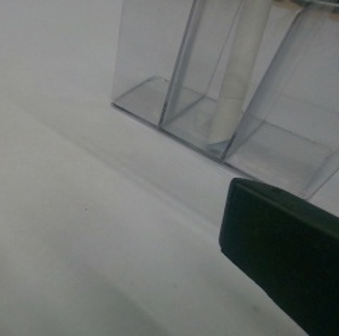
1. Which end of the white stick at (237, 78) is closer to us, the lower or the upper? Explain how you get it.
Ends: upper (258, 0); lower (219, 145)
Axis, lower to upper (right, down, forward): x=0.10, y=-0.74, z=-0.66
Result: the upper end
